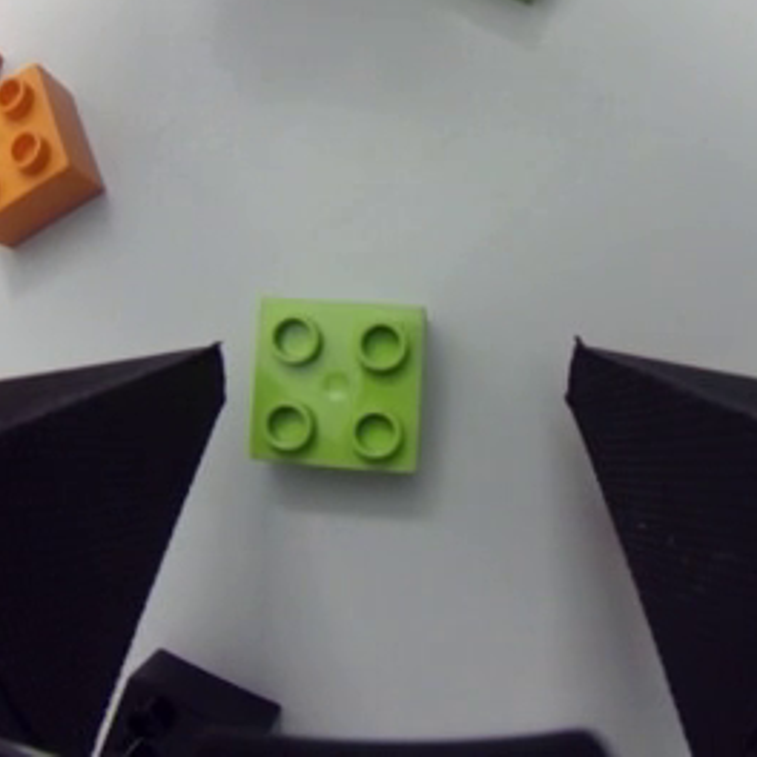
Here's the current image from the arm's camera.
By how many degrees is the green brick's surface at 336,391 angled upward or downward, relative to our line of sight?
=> 0 deg
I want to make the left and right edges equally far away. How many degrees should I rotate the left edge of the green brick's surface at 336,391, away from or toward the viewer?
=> turn it toward the viewer by 7 deg
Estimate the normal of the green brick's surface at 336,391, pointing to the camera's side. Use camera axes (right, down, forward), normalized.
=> [-0.05, -0.03, -1.00]
